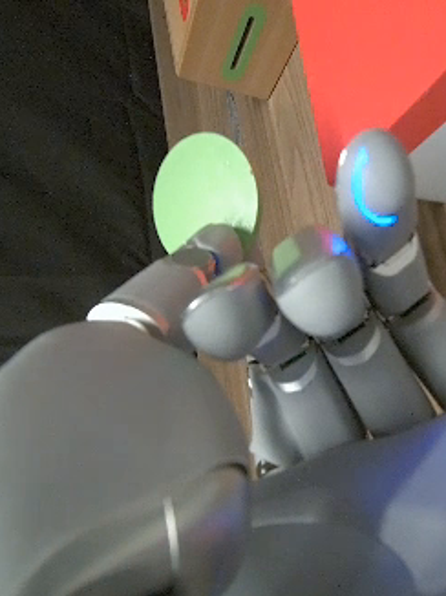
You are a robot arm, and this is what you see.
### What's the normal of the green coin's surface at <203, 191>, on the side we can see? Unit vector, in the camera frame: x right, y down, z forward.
(-0.38, -0.05, -0.92)

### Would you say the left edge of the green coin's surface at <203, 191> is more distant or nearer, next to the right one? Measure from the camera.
more distant

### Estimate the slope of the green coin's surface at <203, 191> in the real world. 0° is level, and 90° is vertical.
47°

